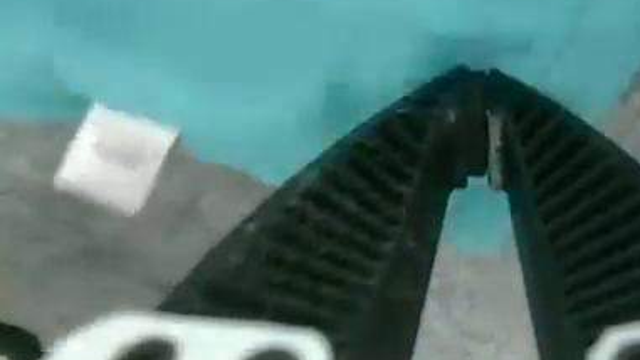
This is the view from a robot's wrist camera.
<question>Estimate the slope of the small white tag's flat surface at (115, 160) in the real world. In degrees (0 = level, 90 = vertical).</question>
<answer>2 deg</answer>
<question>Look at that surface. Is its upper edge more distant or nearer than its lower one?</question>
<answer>nearer</answer>
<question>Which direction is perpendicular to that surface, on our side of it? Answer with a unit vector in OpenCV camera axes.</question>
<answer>(-0.23, 0.70, -0.68)</answer>
